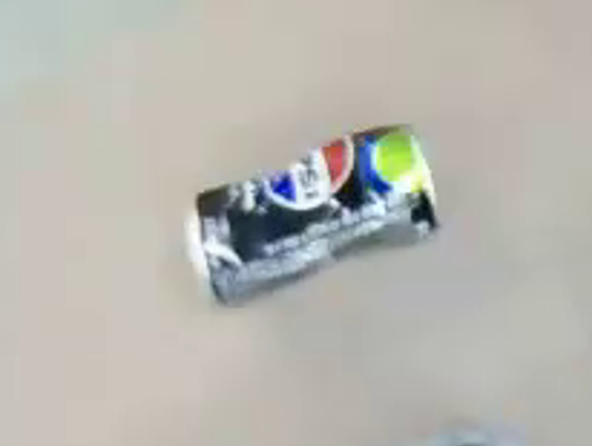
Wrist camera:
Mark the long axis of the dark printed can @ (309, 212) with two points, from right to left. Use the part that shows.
(426, 166) and (193, 261)

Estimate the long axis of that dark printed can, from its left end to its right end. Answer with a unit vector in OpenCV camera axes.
(0.93, -0.36, -0.06)

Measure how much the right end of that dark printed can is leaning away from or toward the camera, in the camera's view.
3 degrees toward

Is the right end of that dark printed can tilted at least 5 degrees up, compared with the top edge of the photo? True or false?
True

